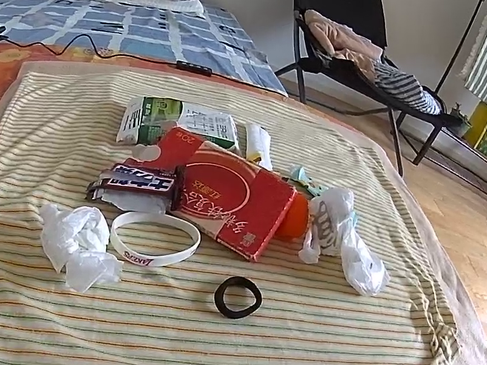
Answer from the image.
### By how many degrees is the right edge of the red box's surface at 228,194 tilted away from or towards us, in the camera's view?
0°

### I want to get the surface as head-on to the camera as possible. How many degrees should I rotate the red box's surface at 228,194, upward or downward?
turn it down by 24°

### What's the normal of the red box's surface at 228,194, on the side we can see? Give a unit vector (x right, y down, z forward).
[0.04, -0.44, -0.90]

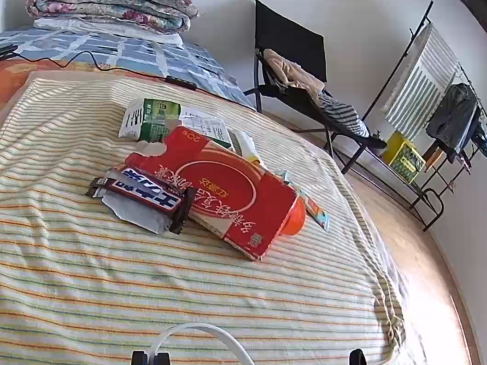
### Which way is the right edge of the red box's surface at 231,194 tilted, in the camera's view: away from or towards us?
away

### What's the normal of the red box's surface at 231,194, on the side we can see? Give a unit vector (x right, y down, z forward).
[0.21, -0.44, -0.87]

